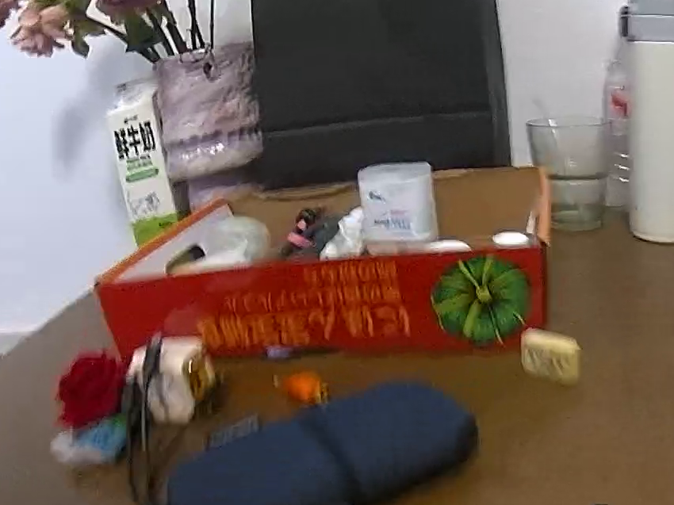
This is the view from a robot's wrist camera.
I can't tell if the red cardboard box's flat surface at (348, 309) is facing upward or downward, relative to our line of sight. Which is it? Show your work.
Normal (right, down, forward): x=-0.29, y=0.39, z=-0.87
Result: down
